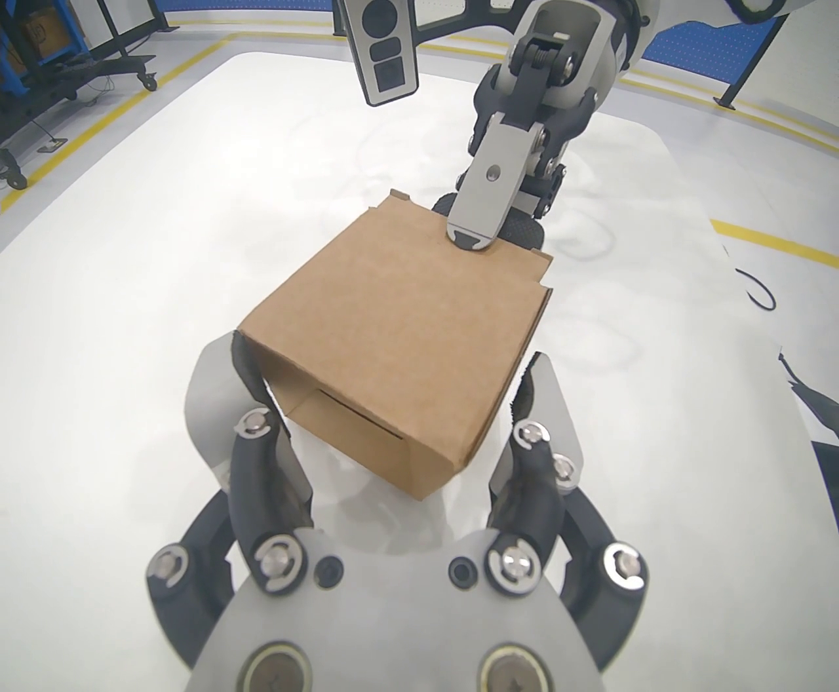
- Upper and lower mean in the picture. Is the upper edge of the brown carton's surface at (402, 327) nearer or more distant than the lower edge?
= More distant.
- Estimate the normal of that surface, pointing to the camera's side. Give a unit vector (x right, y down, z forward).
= (0.14, -0.52, -0.84)
